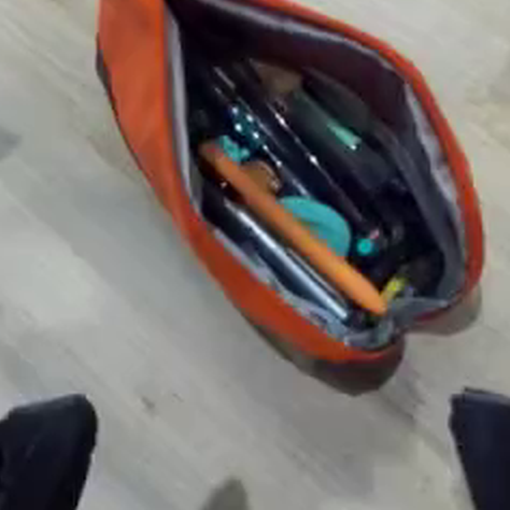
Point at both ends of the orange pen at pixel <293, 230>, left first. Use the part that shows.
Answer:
<201, 145> and <383, 314>
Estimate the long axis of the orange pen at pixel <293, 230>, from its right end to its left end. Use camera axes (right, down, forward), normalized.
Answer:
(-0.66, -0.64, 0.39)
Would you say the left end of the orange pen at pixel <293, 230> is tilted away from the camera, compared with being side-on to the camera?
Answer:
Yep.
